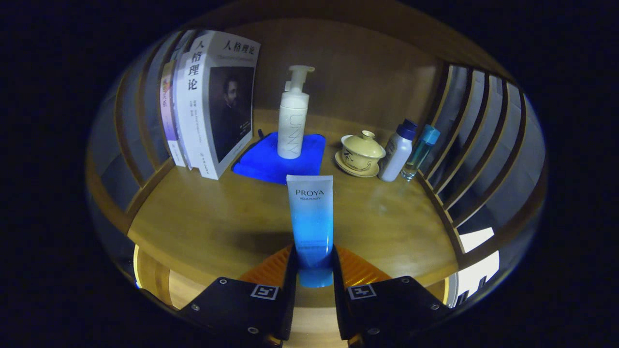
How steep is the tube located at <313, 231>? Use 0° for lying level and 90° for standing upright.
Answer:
47 degrees.
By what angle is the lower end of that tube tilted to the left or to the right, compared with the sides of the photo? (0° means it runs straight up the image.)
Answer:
4 degrees right.
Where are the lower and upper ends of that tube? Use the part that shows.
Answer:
<317, 287> and <309, 174>
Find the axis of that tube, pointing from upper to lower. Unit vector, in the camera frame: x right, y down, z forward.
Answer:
[0.06, 1.00, 0.00]
